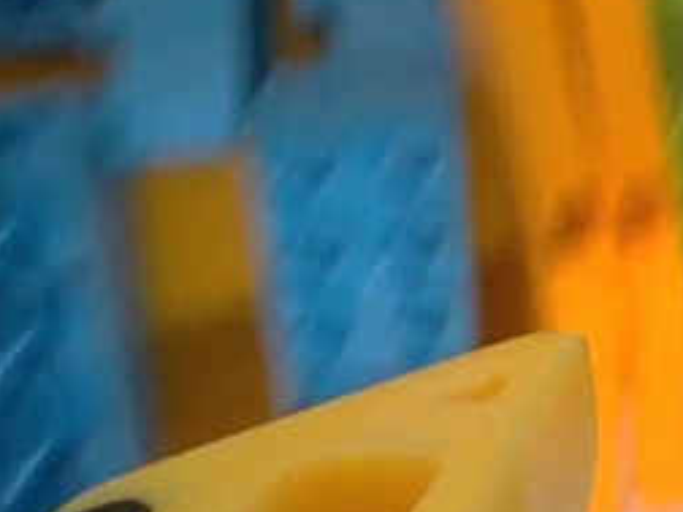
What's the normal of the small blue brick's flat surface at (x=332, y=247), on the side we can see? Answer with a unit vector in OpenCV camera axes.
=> [-0.09, 0.47, -0.88]
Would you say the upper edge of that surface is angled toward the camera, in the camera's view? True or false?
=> True.
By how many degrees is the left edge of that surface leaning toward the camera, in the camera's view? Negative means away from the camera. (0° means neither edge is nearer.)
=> -7
